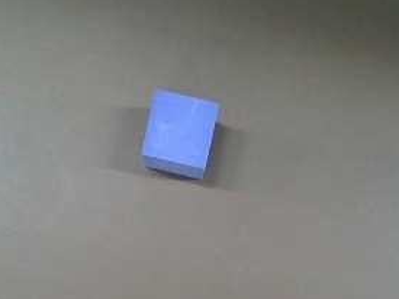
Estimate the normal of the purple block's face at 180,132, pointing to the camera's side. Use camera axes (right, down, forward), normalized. [0.06, -0.16, -0.99]
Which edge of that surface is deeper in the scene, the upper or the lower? the upper edge
